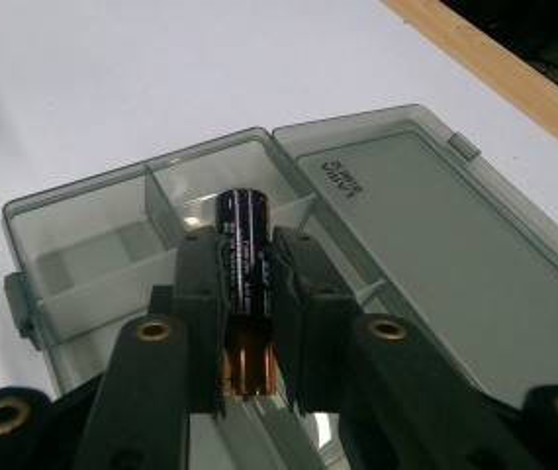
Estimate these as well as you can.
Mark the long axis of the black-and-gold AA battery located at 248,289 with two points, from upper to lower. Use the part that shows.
244,188 and 253,396
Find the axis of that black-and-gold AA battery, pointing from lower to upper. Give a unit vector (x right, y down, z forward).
(-0.07, -0.95, 0.30)
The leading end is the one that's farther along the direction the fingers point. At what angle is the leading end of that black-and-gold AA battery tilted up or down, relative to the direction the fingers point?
54° up
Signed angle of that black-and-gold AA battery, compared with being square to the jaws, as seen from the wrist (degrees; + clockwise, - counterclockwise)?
-1
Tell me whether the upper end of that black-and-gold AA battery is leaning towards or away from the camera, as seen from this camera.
away from the camera
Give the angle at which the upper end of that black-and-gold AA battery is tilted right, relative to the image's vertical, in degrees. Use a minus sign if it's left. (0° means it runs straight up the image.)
-3
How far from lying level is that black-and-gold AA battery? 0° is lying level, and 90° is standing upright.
15°
